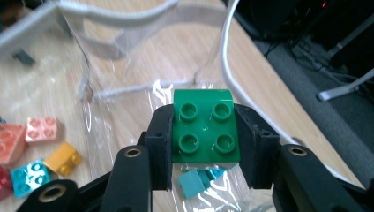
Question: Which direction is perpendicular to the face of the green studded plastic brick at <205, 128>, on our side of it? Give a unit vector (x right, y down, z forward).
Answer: [0.00, -0.44, -0.90]

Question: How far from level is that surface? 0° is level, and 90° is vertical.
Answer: 16°.

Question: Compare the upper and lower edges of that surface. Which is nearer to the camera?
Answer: The lower edge.

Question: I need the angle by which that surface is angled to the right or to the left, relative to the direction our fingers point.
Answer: To the left by 1°.

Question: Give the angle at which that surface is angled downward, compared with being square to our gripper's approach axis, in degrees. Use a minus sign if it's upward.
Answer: -44

